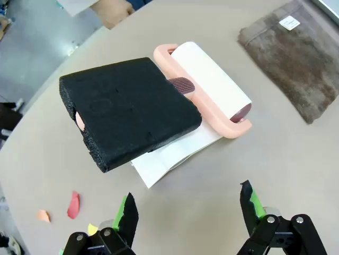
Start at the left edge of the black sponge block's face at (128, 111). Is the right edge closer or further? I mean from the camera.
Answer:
Further
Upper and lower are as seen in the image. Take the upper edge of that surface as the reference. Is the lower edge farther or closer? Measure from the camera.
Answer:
Closer
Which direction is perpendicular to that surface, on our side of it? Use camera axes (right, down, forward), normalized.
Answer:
[0.35, -0.56, -0.75]
